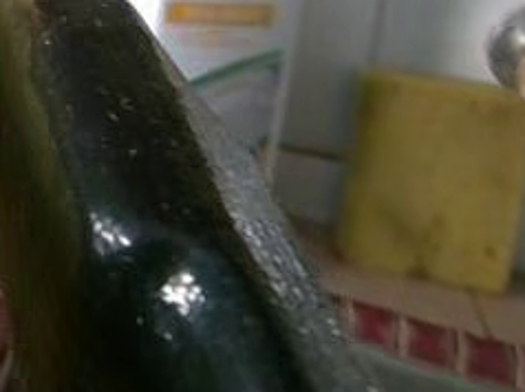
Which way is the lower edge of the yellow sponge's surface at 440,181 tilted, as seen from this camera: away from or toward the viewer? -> away
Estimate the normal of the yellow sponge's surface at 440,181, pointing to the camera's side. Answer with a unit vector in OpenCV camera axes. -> x=0.02, y=0.37, z=-0.93
